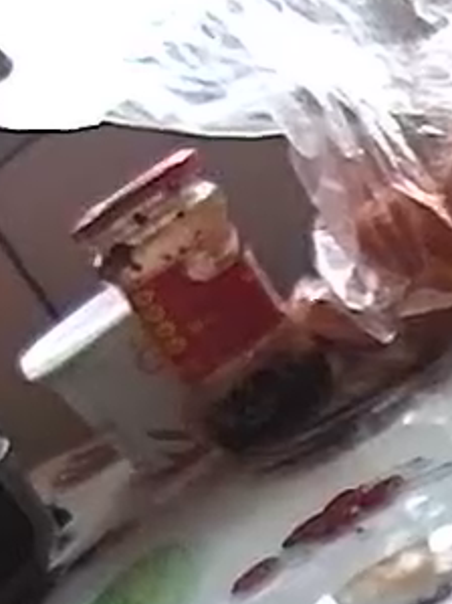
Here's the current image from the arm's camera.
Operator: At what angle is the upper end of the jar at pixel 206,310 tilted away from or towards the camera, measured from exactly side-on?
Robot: 9 deg towards
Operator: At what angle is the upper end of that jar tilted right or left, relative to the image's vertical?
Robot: 30 deg left
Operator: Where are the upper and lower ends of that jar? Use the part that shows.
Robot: 130,177 and 284,443
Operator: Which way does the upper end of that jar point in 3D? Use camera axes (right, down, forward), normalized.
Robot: [-0.50, -0.85, -0.16]
